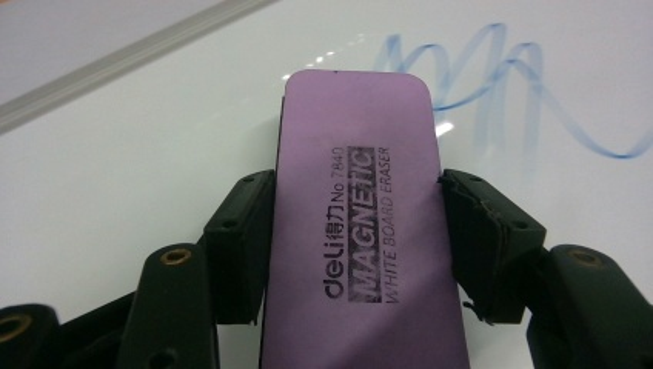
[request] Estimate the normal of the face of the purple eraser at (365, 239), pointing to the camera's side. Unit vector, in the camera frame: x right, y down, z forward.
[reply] x=0.04, y=-0.43, z=-0.90
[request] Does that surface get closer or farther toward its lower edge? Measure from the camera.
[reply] Closer.
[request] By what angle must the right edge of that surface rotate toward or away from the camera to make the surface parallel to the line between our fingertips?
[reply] Turn it toward the camera by 2 degrees.
